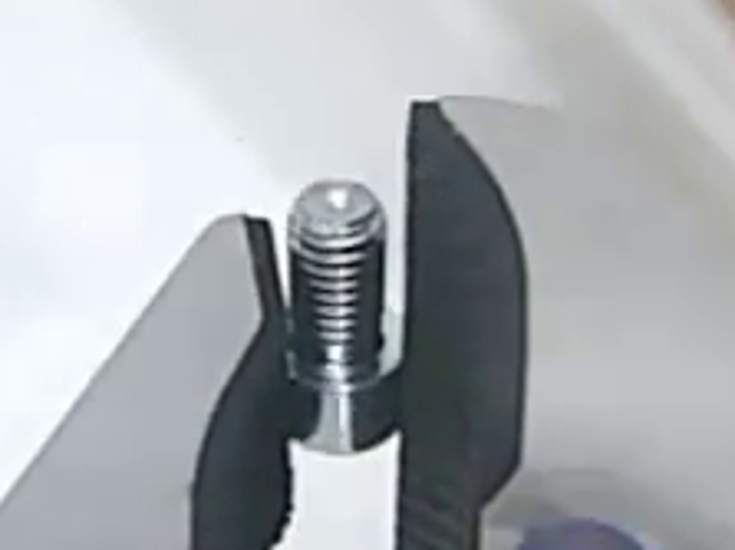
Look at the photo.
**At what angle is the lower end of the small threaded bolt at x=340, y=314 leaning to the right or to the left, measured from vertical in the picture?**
4° right

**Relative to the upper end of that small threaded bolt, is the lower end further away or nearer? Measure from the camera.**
Further away

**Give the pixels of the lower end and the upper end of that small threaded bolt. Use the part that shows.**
x=349, y=452 and x=331, y=179

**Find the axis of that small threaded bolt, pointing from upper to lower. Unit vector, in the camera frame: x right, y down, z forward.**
x=0.06, y=0.98, z=0.20

